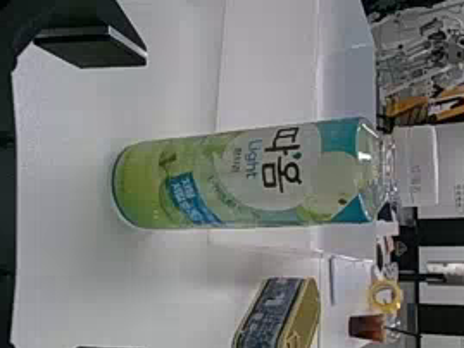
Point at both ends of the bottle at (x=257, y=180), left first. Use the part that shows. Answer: (x=112, y=191) and (x=385, y=171)
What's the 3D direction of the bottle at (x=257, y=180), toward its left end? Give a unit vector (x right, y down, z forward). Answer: (-0.84, 0.08, 0.53)
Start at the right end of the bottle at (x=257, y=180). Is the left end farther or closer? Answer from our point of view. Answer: Farther.
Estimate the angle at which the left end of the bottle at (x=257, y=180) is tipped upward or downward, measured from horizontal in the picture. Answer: Down by 4 degrees.
